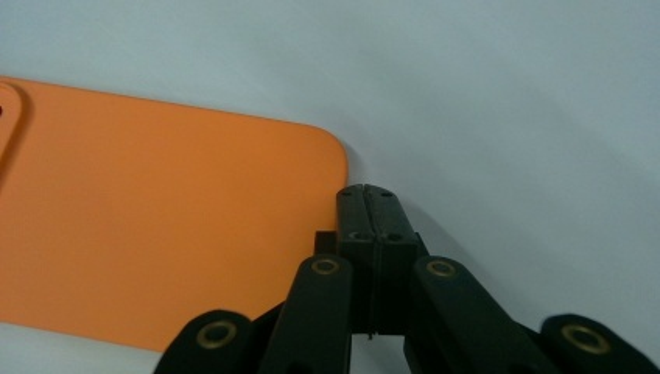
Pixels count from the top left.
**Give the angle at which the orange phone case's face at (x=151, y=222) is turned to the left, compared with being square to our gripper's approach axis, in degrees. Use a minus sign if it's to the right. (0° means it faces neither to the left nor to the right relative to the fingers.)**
0

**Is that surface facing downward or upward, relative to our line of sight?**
Up

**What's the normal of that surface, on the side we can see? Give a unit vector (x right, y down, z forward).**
[0.00, -0.22, -0.97]

